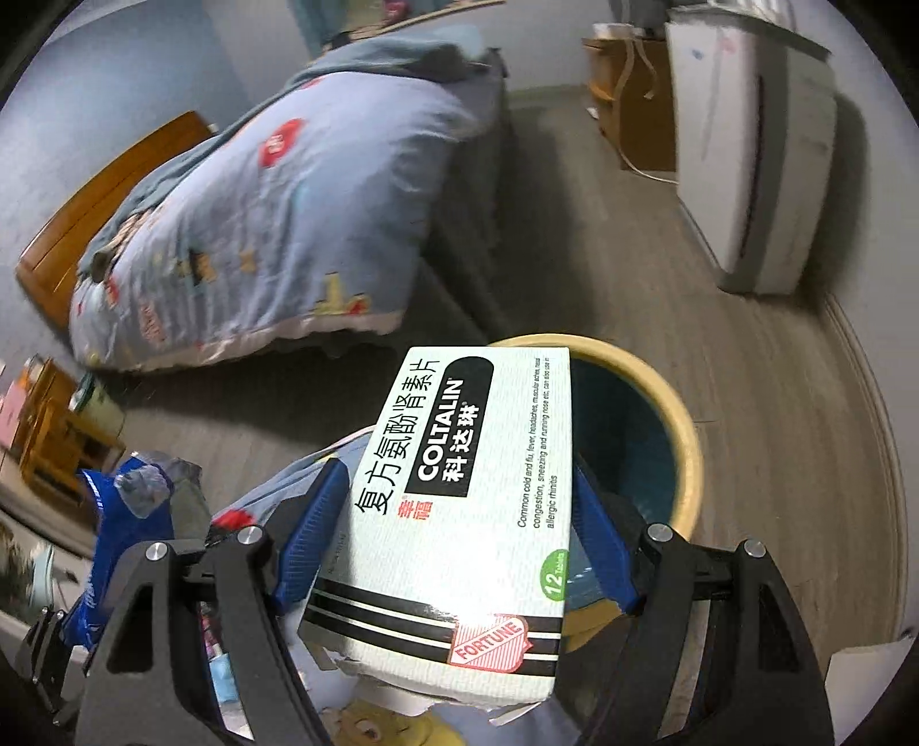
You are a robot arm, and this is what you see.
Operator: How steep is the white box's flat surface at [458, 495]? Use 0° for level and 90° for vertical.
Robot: 16°.
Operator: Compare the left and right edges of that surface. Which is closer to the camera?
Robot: The right edge.
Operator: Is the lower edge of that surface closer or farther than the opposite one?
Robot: Closer.
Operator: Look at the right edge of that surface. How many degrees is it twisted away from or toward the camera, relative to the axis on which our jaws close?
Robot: 8° toward the camera.
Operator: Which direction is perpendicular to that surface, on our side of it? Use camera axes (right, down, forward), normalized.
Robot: (-0.13, -0.76, -0.64)
